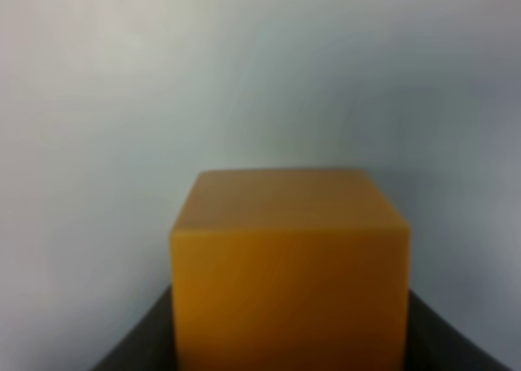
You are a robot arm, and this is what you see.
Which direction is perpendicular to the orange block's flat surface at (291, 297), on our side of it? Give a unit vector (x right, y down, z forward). (0.03, 0.33, -0.94)
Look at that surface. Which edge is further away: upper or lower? lower
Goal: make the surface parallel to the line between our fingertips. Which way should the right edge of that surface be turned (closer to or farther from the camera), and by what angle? 0 degrees
